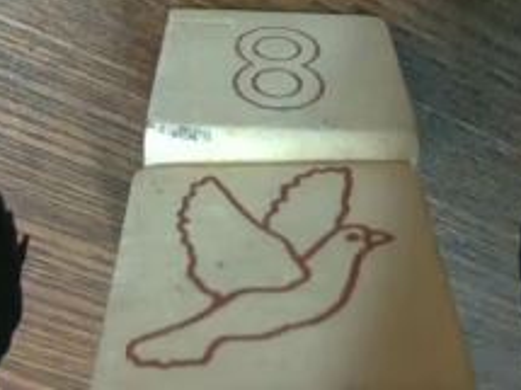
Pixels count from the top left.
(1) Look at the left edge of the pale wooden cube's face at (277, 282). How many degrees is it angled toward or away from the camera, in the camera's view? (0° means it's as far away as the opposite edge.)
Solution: Toward by 1°
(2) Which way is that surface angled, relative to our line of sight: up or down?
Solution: Up
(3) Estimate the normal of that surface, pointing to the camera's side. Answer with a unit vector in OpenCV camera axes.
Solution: [0.00, -0.74, -0.67]
